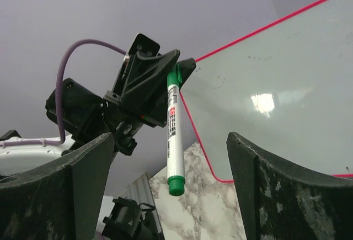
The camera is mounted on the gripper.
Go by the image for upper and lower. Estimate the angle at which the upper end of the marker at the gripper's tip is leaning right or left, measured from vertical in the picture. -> left by 1 degree
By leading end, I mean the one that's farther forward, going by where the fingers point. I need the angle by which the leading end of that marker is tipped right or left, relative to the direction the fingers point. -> left by 1 degree
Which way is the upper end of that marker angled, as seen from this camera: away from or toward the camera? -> away
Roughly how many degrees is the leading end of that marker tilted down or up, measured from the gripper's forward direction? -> down by 10 degrees
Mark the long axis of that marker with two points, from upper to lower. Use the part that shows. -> (173,65) and (175,196)
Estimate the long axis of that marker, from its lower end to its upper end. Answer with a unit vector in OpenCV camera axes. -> [-0.02, -0.67, 0.74]
